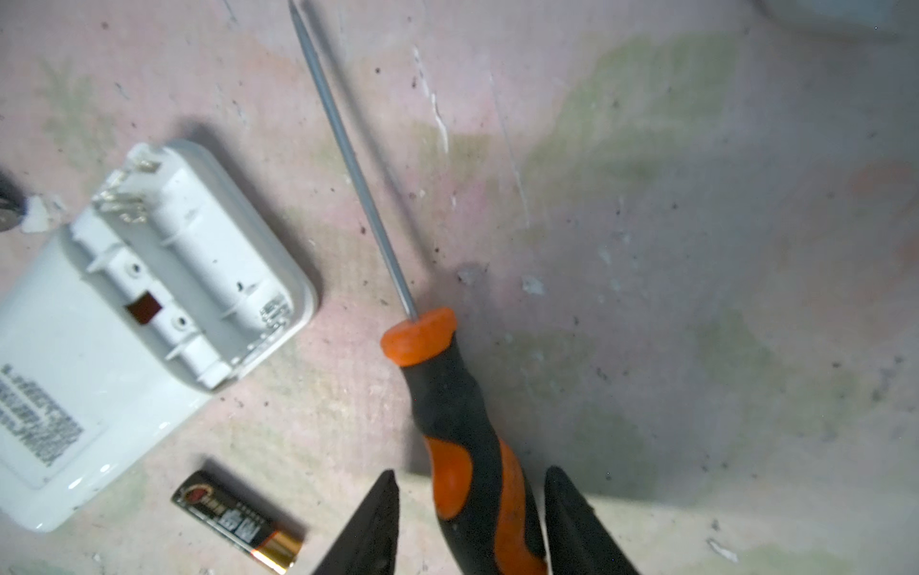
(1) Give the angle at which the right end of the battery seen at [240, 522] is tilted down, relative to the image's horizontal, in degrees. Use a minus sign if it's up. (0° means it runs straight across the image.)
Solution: 35
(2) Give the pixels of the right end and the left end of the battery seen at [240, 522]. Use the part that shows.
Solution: [295, 561] and [183, 482]
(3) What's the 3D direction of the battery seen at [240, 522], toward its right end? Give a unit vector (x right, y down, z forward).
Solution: x=0.79, y=0.62, z=0.05
